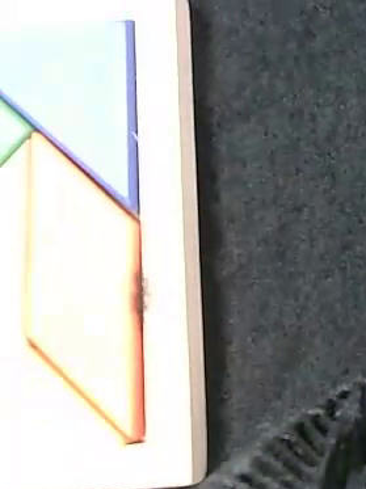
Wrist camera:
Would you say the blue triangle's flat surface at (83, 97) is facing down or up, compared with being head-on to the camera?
Up.

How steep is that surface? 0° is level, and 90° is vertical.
1 degree.

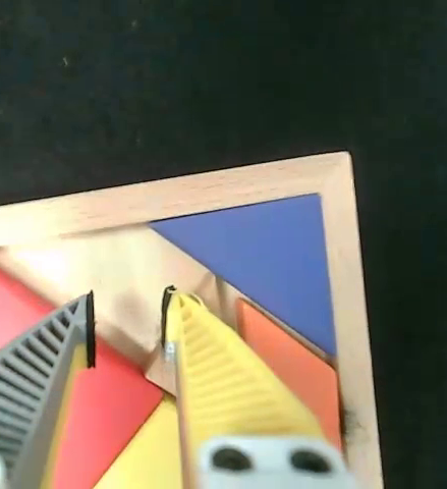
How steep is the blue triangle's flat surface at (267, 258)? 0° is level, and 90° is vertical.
1 degree.

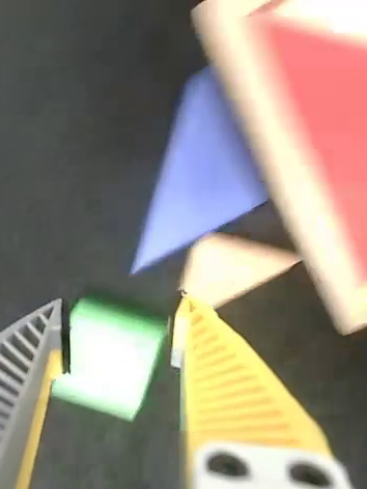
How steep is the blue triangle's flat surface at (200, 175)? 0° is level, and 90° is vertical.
1 degree.

